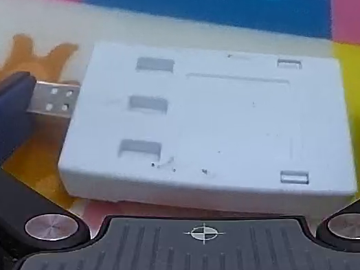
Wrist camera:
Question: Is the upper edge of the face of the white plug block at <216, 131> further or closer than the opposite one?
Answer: Further

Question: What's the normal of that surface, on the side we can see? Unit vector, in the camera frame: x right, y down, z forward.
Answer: (-0.02, -0.53, -0.85)

